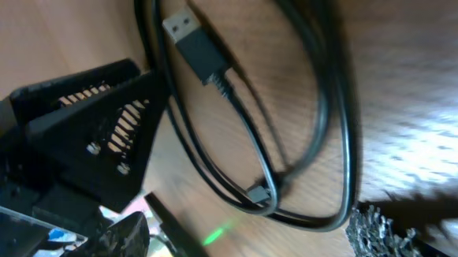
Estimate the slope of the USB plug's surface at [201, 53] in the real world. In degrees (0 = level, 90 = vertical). 47 degrees
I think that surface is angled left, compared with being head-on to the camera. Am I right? Yes
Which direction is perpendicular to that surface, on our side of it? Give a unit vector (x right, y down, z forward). [-0.26, 0.12, -0.96]
